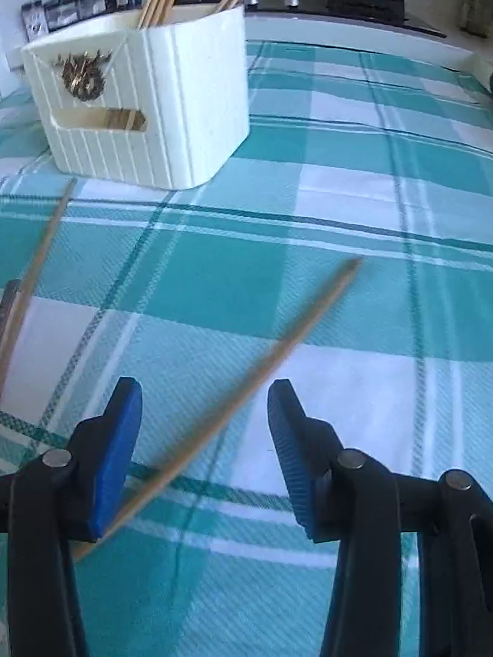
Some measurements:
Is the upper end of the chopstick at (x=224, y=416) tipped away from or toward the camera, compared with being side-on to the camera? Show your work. Ends: upper (x=359, y=256); lower (x=73, y=558)
Axis, lower to upper (right, down, forward): [0.62, -0.64, 0.45]
Result: Away
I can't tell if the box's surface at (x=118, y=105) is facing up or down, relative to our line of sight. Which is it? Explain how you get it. Normal (right, down, forward): [-0.36, 0.77, -0.52]
Result: Down
